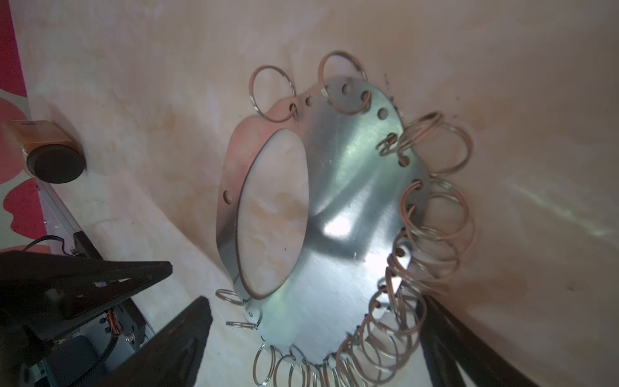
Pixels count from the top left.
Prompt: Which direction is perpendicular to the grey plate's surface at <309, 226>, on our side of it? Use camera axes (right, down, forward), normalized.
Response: x=-0.51, y=0.26, z=-0.82

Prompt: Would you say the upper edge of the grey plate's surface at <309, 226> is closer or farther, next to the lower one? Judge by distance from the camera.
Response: Closer

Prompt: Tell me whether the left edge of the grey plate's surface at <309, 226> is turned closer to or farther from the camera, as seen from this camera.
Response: Farther

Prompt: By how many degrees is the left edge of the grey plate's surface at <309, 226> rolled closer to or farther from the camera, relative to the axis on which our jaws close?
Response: Farther by 30°

